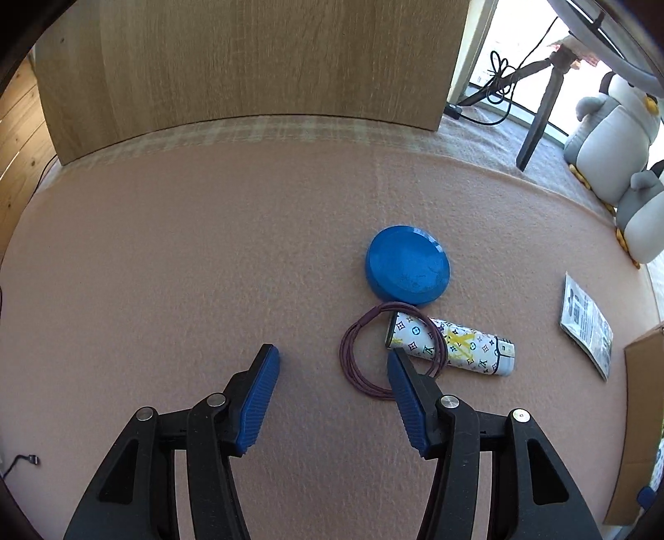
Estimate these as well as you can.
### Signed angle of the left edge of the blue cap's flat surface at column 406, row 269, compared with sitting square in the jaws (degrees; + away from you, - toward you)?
-4

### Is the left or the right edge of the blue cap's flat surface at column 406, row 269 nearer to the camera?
the left edge

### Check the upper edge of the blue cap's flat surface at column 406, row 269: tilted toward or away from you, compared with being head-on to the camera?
away from me

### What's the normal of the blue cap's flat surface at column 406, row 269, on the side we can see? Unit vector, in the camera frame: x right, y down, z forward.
[0.08, -0.44, -0.89]

